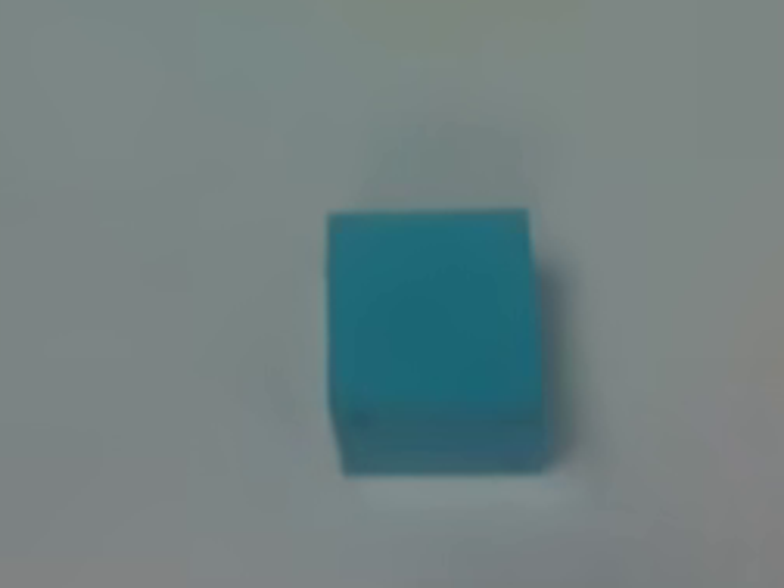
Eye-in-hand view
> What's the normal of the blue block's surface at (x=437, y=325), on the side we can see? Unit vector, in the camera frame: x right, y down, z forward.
x=-0.03, y=-0.35, z=-0.94
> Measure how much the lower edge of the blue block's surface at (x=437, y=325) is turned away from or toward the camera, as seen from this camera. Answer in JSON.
{"direction": "toward", "degrees": 19}
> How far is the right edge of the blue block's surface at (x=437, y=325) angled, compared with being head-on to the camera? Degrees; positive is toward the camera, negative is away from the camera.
0
